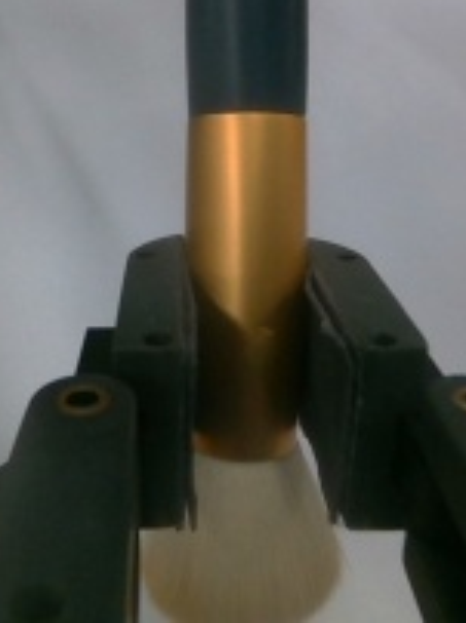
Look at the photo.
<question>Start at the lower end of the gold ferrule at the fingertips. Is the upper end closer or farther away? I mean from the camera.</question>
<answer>closer</answer>
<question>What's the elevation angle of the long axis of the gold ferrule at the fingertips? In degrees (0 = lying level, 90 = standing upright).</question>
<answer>43°</answer>
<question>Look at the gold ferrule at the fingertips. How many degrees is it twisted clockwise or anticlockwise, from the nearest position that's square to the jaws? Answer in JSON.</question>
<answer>{"direction": "anticlockwise", "degrees": 3}</answer>
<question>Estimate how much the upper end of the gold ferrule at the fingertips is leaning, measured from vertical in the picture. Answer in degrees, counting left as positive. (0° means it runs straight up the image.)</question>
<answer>2</answer>
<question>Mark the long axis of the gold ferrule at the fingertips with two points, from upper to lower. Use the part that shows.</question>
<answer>(242, 113) and (251, 458)</answer>
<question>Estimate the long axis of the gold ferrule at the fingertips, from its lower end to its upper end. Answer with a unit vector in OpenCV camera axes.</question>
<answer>(-0.03, -0.97, -0.23)</answer>
